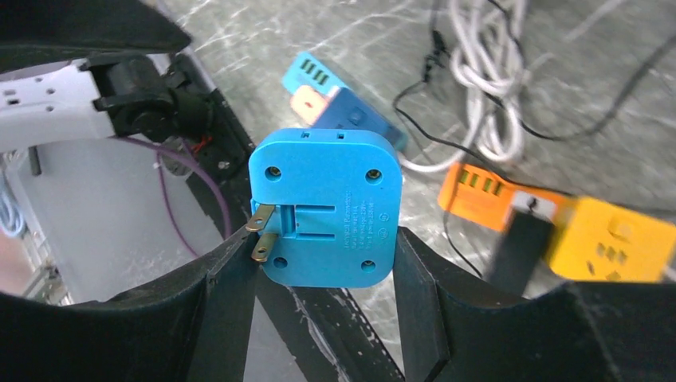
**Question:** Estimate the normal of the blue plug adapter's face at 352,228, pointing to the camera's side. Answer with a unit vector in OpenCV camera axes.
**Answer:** x=-0.03, y=0.41, z=-0.91

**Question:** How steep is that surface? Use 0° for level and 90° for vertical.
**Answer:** 32°

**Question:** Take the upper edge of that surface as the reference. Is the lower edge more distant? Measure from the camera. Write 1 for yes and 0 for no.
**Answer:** 1

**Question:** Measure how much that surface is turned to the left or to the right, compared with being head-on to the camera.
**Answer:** 0°

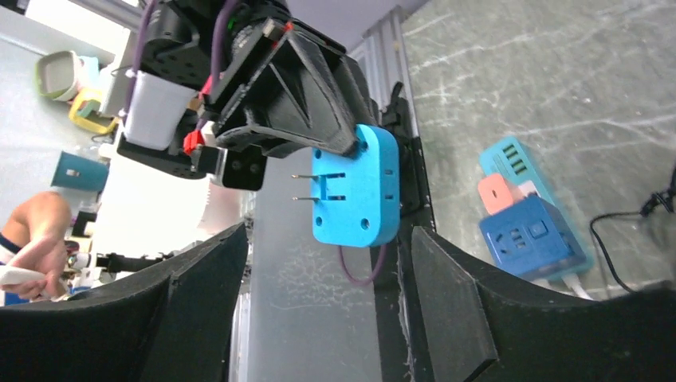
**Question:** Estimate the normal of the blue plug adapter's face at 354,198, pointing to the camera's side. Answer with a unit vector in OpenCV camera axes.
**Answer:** x=-0.72, y=-0.03, z=-0.69

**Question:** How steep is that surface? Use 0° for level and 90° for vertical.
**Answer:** 13°

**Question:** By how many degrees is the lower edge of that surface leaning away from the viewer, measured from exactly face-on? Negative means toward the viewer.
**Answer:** -1

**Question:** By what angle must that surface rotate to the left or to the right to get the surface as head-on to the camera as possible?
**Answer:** turn it right by 43°

